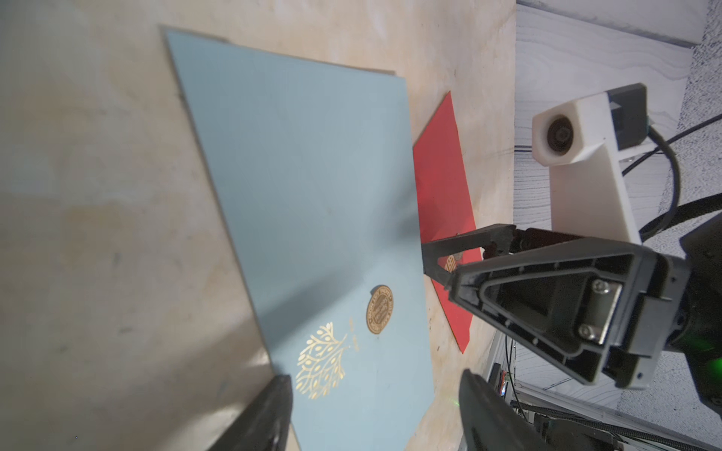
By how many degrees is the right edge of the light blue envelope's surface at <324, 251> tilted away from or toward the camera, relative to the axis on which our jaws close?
52° away from the camera.
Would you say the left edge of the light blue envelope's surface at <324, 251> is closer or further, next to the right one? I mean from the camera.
Closer.
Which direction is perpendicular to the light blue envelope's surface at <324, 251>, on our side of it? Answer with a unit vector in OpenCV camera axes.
x=0.77, y=0.06, z=-0.64
